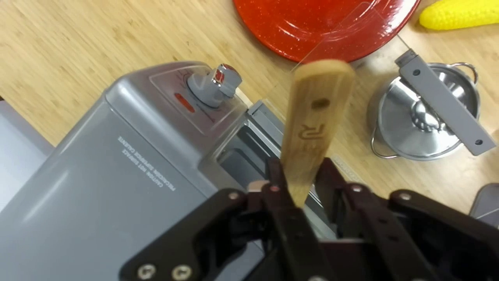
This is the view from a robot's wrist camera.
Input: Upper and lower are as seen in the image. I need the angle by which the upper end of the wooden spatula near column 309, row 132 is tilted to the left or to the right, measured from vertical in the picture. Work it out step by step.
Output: Ends: upper column 331, row 58; lower column 289, row 203
Result: Right by 16 deg.
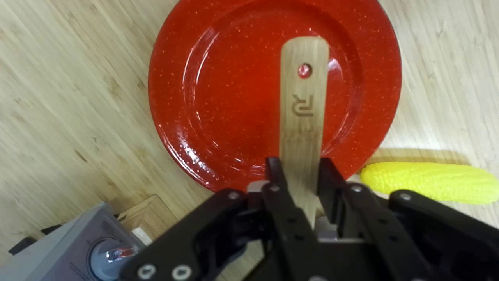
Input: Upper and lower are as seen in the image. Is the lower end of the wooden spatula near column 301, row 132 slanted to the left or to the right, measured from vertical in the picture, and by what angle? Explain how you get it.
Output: Ends: lower column 300, row 225; upper column 302, row 36
Result: 0 deg.
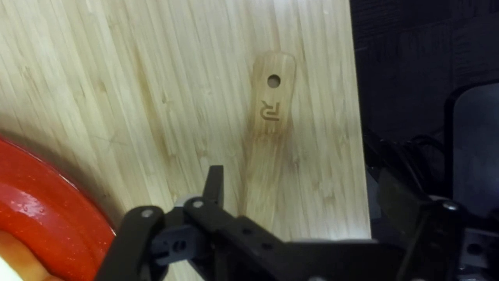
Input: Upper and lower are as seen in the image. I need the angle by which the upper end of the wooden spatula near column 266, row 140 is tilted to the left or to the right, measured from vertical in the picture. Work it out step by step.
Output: Ends: upper column 275, row 52; lower column 258, row 228
Result: Right by 6 deg.
